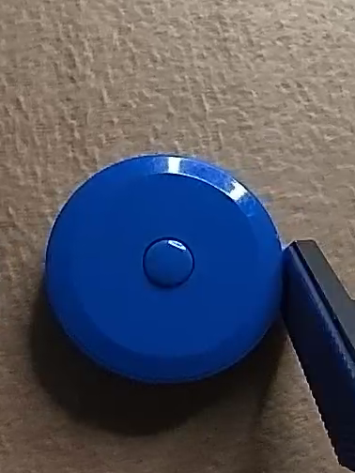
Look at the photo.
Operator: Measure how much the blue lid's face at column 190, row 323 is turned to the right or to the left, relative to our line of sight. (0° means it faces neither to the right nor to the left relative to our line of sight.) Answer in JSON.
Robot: {"direction": "right", "degrees": 7}
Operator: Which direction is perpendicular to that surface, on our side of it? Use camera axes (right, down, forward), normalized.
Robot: x=0.09, y=-0.12, z=-0.99
